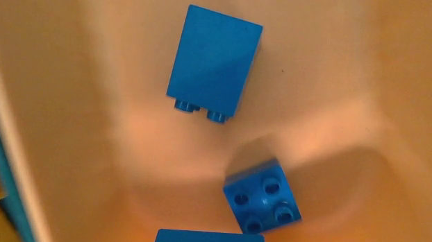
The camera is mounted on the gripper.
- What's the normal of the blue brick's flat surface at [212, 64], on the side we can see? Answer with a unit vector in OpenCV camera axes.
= [-0.14, 0.07, -0.99]
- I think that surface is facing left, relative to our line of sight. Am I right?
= Yep
